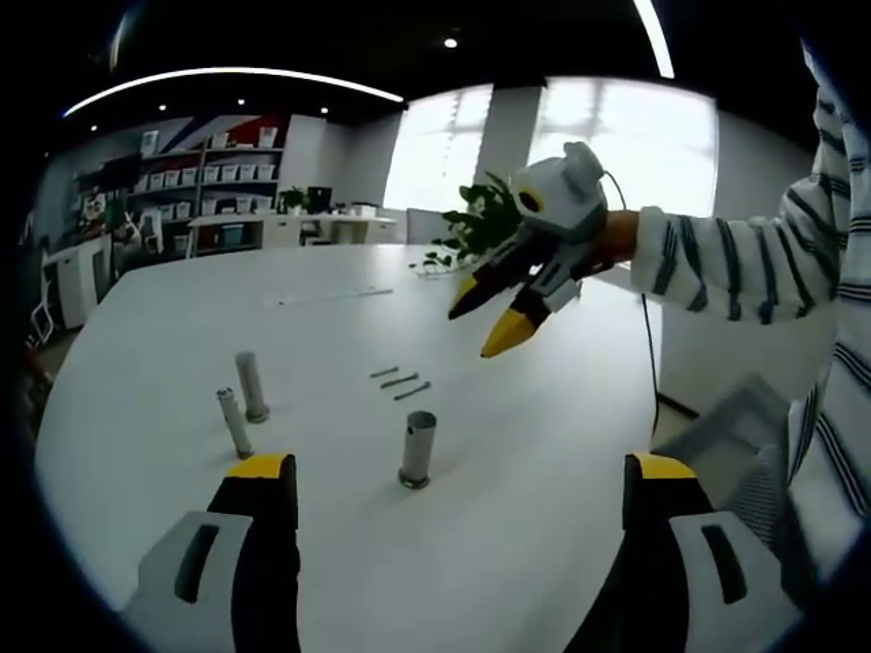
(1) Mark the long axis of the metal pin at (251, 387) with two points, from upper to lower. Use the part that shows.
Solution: (244, 352) and (260, 422)
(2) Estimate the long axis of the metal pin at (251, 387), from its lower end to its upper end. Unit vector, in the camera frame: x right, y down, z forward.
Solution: (0.16, -0.91, -0.38)
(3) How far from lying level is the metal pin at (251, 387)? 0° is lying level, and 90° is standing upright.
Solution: 89 degrees.
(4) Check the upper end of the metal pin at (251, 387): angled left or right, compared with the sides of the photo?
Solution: Left.
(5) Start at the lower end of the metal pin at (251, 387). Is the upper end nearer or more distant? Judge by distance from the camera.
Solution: Nearer.
